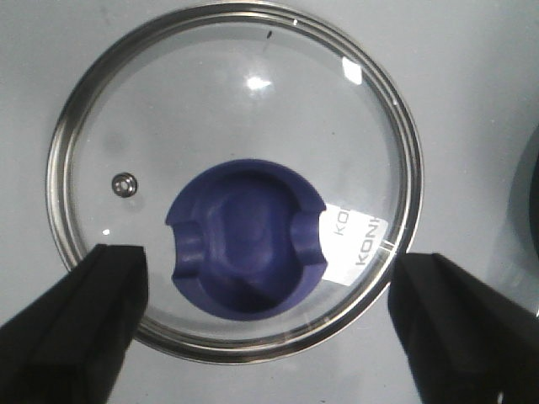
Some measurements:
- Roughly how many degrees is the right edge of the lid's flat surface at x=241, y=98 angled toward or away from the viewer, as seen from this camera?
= away by 4°
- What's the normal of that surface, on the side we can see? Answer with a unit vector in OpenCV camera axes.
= x=0.13, y=0.29, z=-0.95
